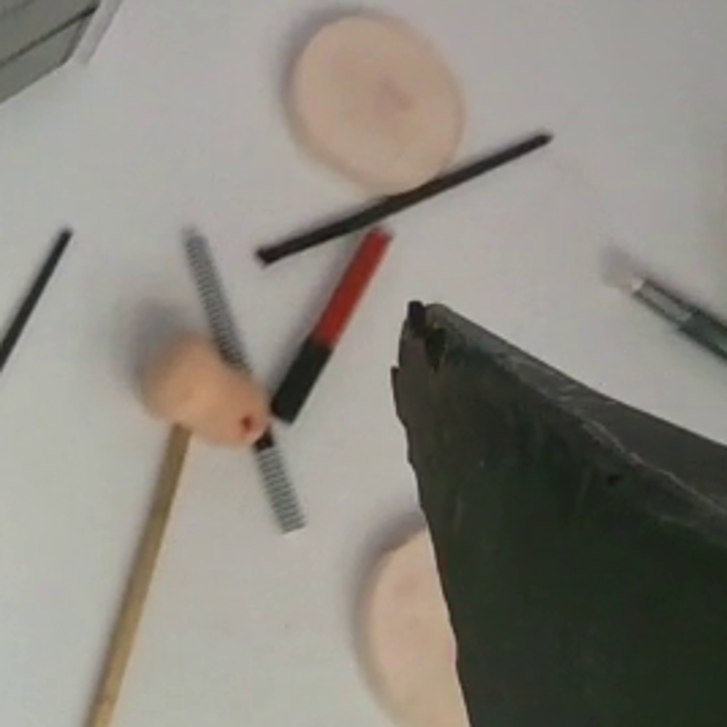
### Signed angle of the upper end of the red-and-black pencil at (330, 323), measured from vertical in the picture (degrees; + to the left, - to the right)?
-28

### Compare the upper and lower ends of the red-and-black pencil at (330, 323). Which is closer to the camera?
The lower end.

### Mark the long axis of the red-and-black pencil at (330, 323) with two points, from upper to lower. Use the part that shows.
(381, 229) and (279, 417)

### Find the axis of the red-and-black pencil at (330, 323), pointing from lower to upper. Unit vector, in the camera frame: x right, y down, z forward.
(0.43, -0.81, 0.39)

